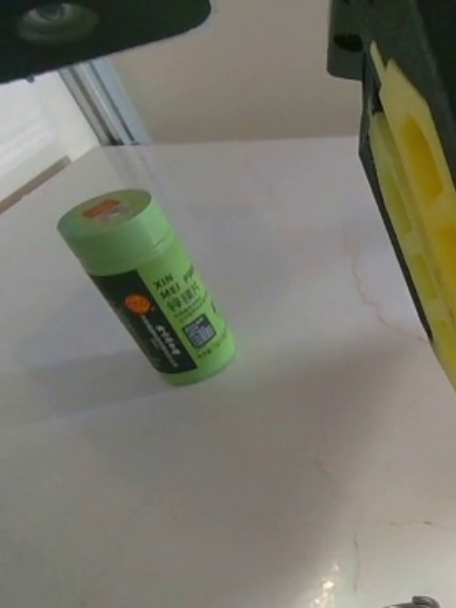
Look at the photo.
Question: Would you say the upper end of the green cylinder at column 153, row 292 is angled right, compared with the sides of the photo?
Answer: No

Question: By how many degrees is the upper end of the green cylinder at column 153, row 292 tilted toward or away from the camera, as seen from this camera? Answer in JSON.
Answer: {"direction": "toward", "degrees": 26}

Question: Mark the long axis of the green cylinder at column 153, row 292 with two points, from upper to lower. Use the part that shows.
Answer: column 95, row 197 and column 206, row 378

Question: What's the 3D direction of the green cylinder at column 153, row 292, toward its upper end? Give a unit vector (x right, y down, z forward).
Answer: x=-0.37, y=-0.79, z=-0.48

